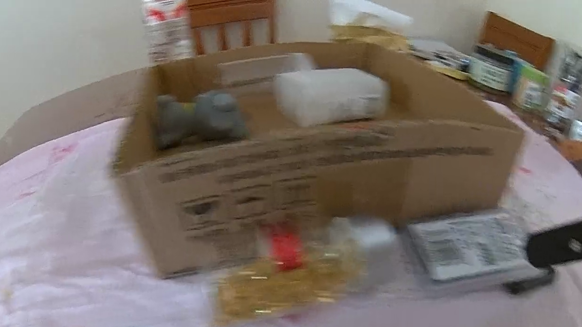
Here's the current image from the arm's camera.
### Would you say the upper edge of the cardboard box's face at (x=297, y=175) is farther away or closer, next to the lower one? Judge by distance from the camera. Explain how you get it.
Normal (right, down, forward): x=0.27, y=0.49, z=-0.83
Result: closer

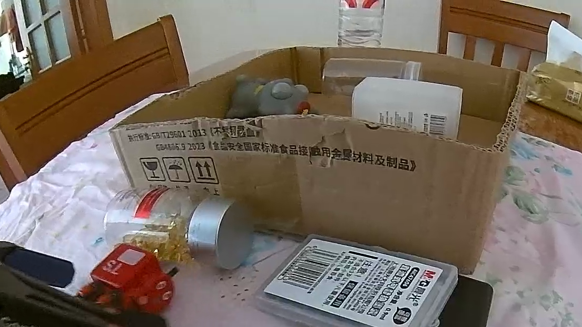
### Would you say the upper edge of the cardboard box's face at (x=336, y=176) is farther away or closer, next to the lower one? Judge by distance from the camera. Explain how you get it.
Normal (right, down, forward): x=-0.49, y=0.43, z=-0.76
Result: closer

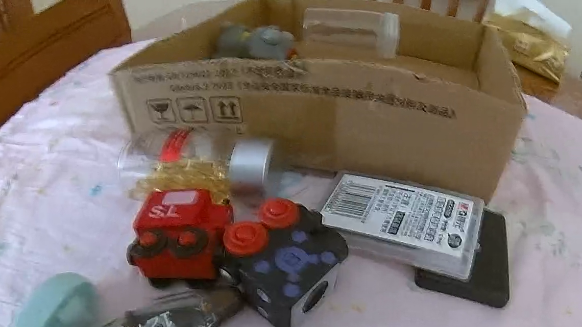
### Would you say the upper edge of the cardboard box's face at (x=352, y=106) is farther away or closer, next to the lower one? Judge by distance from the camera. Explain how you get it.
Normal (right, down, forward): x=-0.31, y=0.56, z=-0.77
Result: closer

